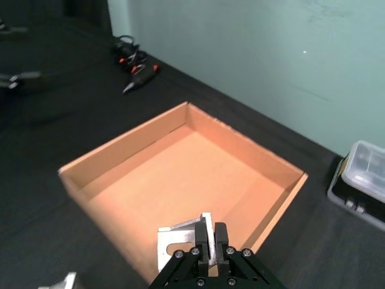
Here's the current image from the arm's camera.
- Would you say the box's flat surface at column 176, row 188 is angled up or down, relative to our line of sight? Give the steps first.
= Normal (right, down, forward): [0.12, -0.72, -0.68]
Result: Up.
